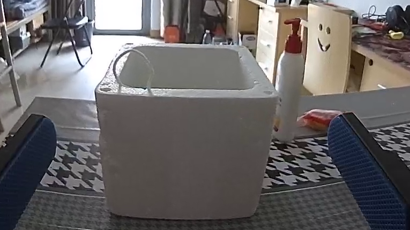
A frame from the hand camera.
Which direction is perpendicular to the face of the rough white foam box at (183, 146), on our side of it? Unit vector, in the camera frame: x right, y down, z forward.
[0.05, 0.46, -0.88]

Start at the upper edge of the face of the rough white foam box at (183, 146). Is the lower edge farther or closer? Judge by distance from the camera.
farther

